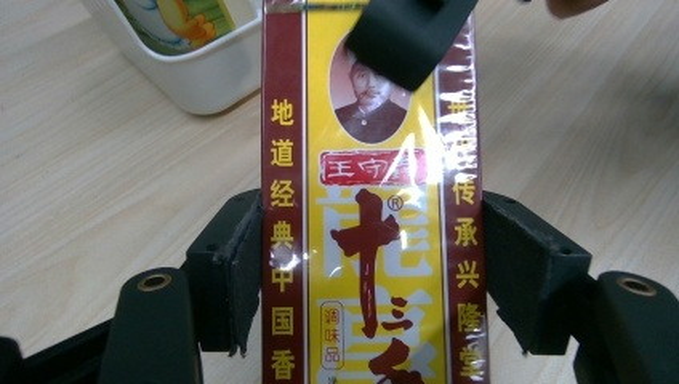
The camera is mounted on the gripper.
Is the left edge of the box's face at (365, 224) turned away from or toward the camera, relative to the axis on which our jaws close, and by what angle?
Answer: 0 deg
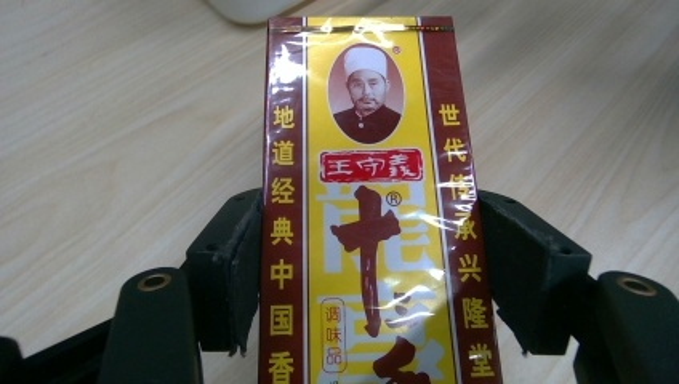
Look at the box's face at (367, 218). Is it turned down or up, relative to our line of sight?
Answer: Up
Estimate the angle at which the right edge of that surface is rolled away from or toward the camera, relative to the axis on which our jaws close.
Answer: 2 deg away from the camera
